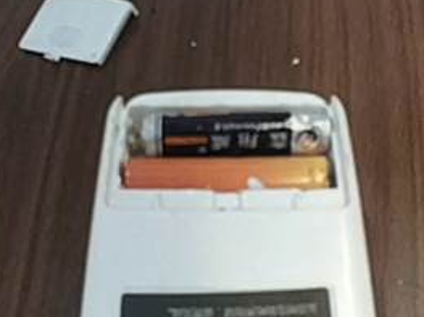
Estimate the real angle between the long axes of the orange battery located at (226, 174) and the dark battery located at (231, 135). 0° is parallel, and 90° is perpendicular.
2°

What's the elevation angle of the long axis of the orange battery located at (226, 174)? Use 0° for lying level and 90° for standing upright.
12°

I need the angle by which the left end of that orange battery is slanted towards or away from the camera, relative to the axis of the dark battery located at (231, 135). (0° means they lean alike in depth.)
towards by 2°

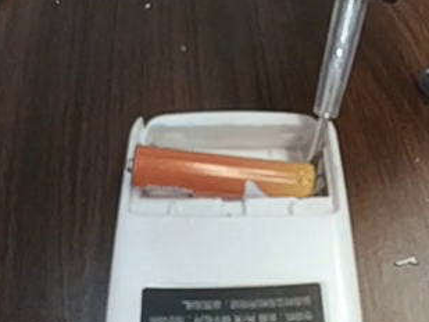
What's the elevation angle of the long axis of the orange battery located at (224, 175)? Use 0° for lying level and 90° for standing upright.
11°

